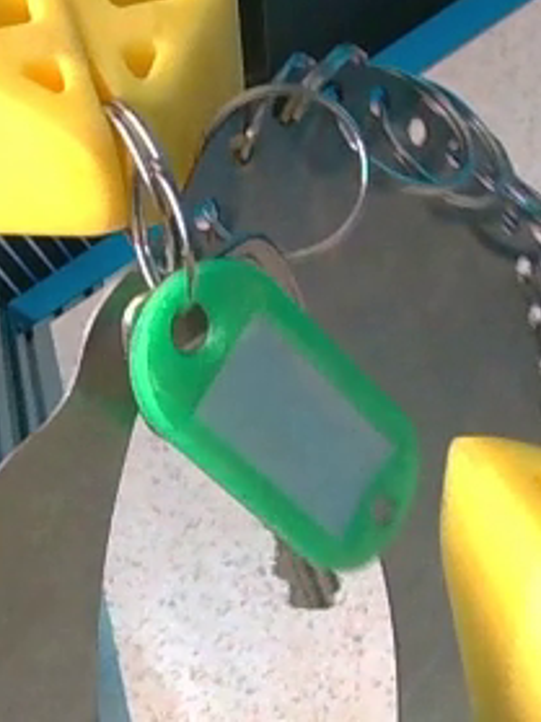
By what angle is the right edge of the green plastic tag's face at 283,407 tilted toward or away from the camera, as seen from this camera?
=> Away by 33°
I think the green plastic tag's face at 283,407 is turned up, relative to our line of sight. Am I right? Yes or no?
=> No
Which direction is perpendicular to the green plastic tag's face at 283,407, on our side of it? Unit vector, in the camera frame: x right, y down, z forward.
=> (0.51, 0.21, -0.83)
